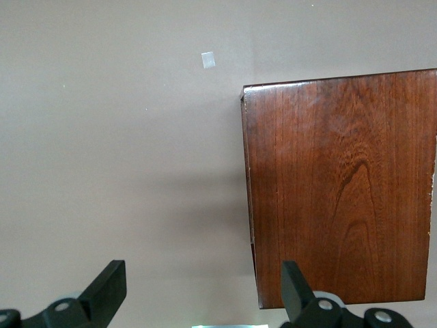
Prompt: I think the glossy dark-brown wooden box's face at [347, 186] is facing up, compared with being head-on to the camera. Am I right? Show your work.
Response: Normal (right, down, forward): [-0.04, 0.20, -0.98]
Result: no

